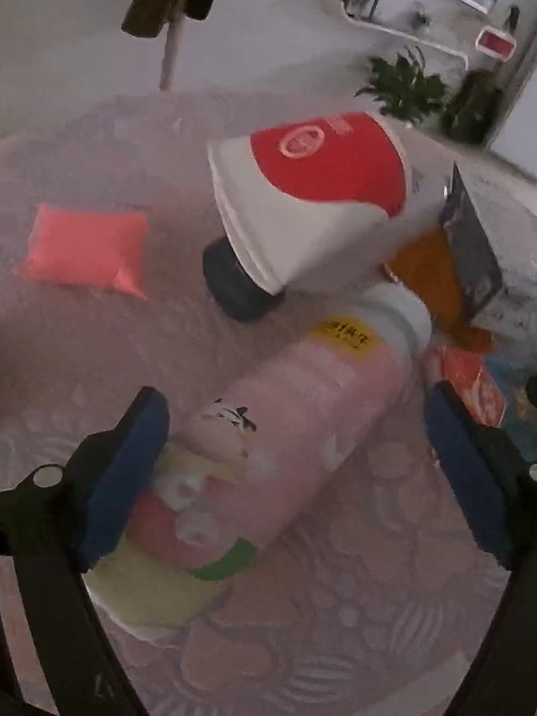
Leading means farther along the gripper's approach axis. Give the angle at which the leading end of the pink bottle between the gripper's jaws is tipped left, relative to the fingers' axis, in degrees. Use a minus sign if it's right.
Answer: -38
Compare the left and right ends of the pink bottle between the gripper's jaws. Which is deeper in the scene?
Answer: Right
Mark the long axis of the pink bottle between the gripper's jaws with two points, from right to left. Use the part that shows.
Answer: (x=416, y=296) and (x=150, y=561)
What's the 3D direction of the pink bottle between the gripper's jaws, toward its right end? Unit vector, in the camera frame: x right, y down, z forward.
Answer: (0.64, -0.53, 0.56)
